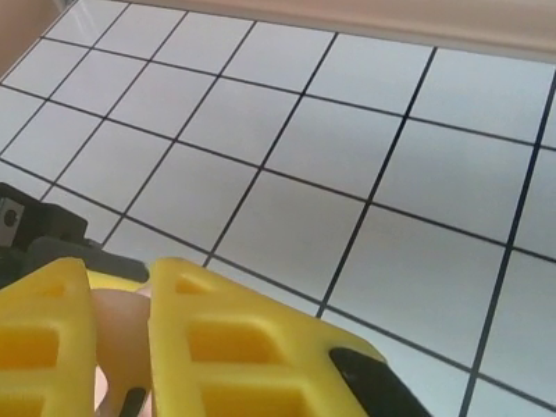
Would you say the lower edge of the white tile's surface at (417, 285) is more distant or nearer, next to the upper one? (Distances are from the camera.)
nearer
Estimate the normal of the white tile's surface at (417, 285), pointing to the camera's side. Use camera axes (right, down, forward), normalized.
(-0.12, -0.53, -0.84)
